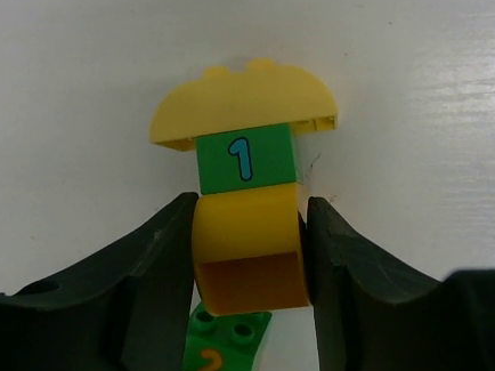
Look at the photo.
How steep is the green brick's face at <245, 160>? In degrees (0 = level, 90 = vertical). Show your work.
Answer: Normal (right, down, forward): [-0.18, 0.03, -0.98]
Up: [-0.29, 0.26, -0.92]
Result: 15°
